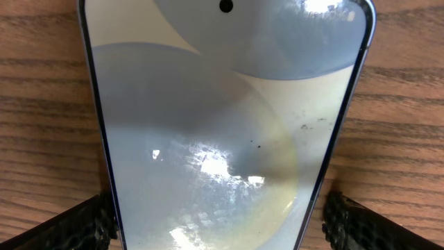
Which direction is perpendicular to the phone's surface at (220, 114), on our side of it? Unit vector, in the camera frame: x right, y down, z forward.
(-0.02, 0.41, -0.91)

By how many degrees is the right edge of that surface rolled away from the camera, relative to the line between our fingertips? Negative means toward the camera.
-1

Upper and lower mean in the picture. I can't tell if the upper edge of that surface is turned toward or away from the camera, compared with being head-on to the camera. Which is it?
toward

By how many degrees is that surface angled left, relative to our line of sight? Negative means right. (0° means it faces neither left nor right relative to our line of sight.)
1

